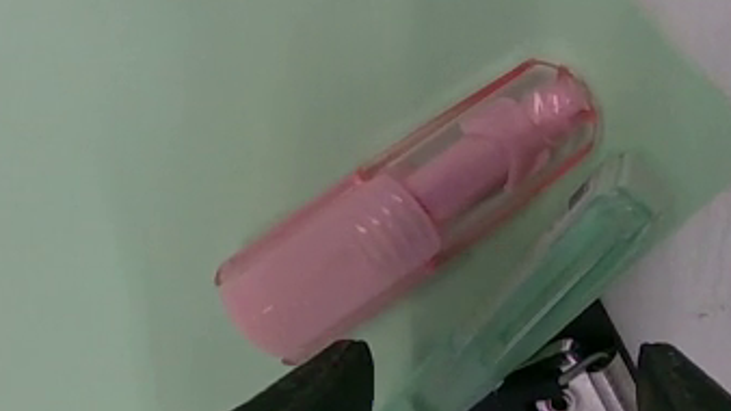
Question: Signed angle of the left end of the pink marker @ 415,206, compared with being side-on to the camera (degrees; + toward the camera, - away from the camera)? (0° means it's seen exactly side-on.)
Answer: -19

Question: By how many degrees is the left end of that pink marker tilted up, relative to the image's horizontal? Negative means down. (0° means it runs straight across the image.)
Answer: -36

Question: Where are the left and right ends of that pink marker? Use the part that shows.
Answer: 244,334 and 583,83

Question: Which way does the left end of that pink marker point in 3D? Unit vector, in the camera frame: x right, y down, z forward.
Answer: x=-0.74, y=0.57, z=0.35

